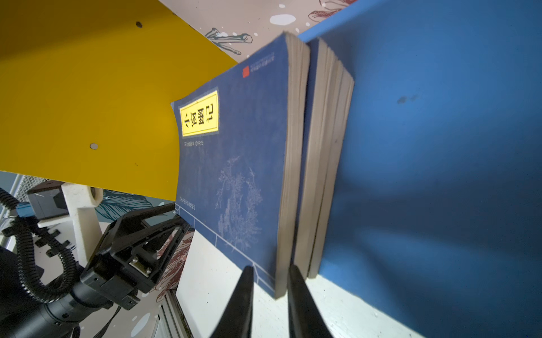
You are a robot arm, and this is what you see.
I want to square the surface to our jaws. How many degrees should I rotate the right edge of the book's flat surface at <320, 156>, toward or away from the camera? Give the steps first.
Normal (right, down, forward): x=0.74, y=0.11, z=-0.66
Line between the fingertips: x=1.00, y=0.00, z=0.01
Result: Turn it 47 degrees toward the camera.
